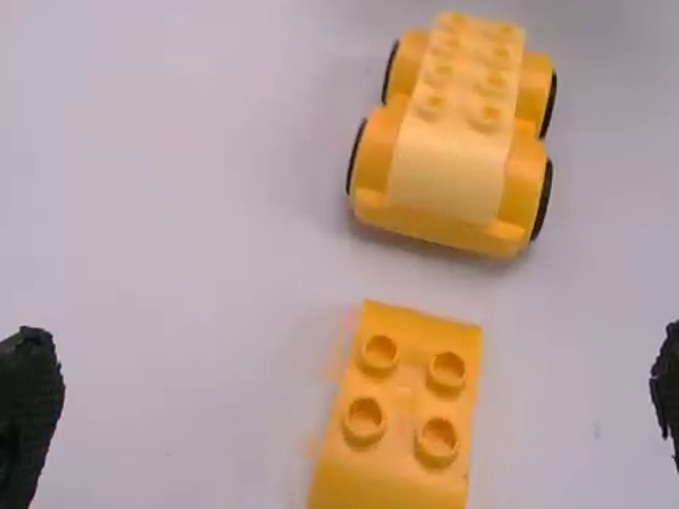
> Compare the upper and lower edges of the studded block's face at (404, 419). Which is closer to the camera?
Lower
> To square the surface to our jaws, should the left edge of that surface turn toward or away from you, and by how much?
Turn it away from me by 2°
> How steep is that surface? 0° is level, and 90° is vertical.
2°
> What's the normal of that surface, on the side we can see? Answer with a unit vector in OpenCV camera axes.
[0.01, -0.59, -0.81]
